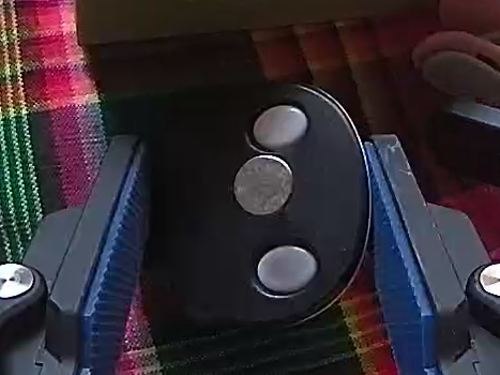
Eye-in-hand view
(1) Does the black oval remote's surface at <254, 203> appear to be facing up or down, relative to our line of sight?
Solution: up
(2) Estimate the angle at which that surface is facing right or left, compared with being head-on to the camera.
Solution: left by 12°
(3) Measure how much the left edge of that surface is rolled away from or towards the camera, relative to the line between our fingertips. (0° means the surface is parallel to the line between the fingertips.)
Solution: away from the camera by 13°
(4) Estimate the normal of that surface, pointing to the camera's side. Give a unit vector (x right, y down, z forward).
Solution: [-0.21, -0.23, -0.95]
